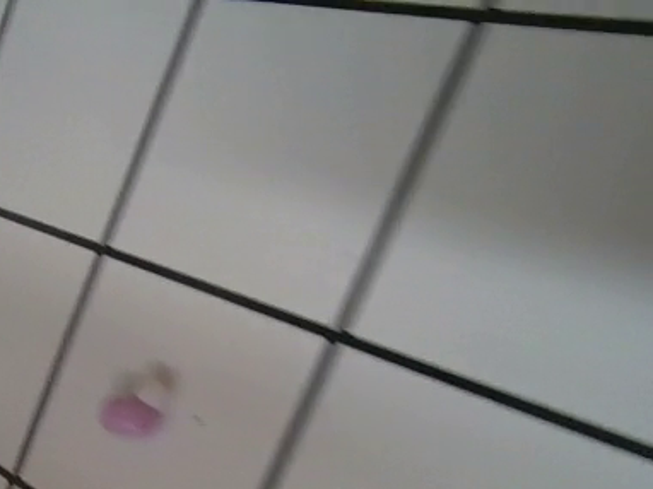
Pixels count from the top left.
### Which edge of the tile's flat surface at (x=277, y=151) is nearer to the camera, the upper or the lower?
The lower edge

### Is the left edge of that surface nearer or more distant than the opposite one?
More distant

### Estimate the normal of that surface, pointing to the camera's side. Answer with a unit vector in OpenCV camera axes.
(-0.28, -0.28, -0.92)

